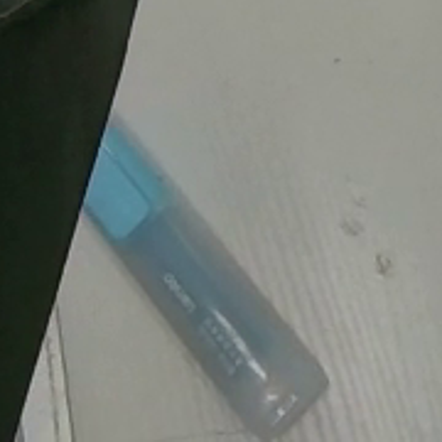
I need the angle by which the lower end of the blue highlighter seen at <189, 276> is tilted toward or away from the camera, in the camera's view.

toward the camera by 7°

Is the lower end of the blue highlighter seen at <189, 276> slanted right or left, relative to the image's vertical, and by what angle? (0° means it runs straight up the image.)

right by 37°

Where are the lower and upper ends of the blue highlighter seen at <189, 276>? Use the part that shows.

<297, 417> and <88, 141>

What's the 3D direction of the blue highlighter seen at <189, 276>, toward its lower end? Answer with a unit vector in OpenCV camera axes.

(0.63, 0.76, -0.14)

